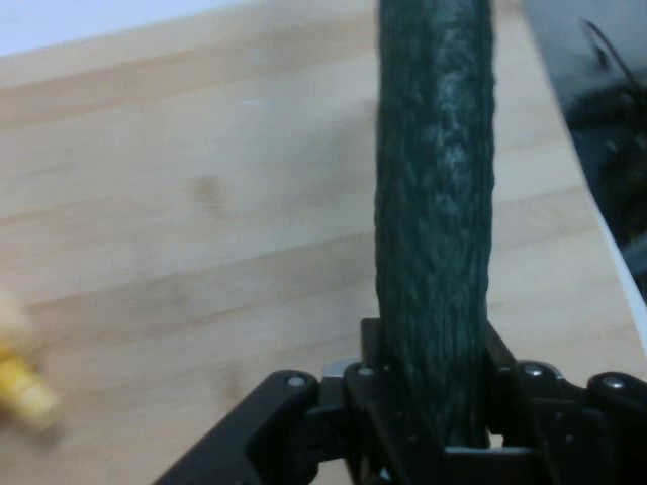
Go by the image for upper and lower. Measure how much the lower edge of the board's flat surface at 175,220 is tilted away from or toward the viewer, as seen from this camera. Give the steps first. Normal (right, down, forward): x=0.00, y=-0.23, z=-0.97
Result: 15 degrees toward
